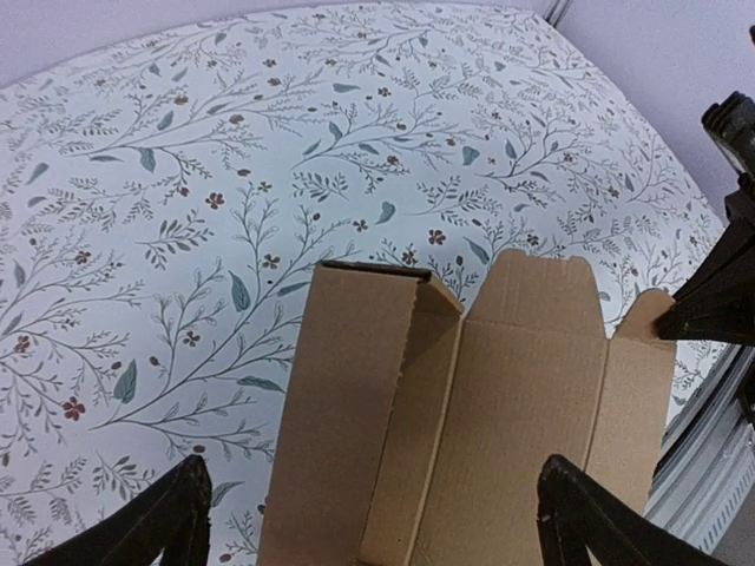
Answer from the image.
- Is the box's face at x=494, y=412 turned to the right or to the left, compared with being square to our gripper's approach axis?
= to the left
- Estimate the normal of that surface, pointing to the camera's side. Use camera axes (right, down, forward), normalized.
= x=-0.23, y=-0.25, z=-0.94
